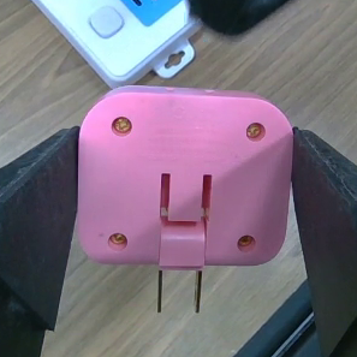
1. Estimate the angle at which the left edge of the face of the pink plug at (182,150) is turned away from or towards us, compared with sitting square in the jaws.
6 degrees towards us
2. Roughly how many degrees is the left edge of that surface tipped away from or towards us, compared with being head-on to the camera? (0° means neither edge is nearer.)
3 degrees towards us
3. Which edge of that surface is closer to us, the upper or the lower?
the upper edge
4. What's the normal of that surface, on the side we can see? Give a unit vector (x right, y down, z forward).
[0.05, 0.27, -0.96]
